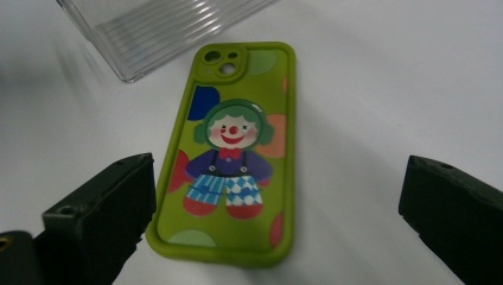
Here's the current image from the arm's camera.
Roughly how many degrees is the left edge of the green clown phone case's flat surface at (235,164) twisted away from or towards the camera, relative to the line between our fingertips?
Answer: away by 7°
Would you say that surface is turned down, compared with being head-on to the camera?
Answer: no
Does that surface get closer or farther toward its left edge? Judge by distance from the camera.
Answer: farther
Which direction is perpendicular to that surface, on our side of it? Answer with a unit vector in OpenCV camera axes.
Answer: (-0.11, -0.50, -0.86)
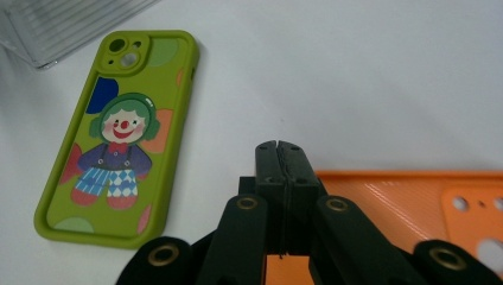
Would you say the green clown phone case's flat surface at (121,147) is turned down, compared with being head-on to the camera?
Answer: no
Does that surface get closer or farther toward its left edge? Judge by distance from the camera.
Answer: farther
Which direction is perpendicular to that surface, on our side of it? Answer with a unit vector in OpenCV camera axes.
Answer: (-0.10, -0.36, -0.93)
